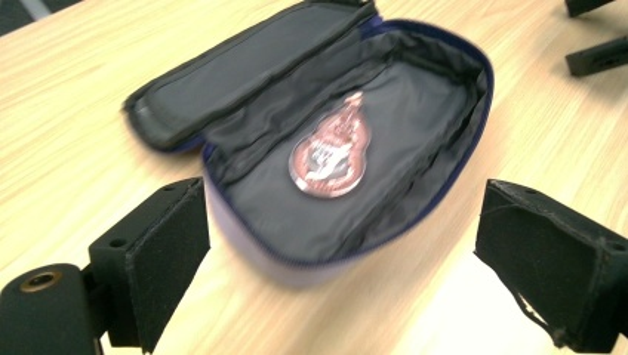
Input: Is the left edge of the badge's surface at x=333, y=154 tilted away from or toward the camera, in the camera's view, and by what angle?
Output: toward by 4°
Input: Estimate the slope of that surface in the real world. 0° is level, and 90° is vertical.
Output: 1°
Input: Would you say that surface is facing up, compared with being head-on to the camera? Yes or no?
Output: yes
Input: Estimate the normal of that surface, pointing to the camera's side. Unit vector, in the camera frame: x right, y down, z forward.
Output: x=0.00, y=-0.50, z=-0.87
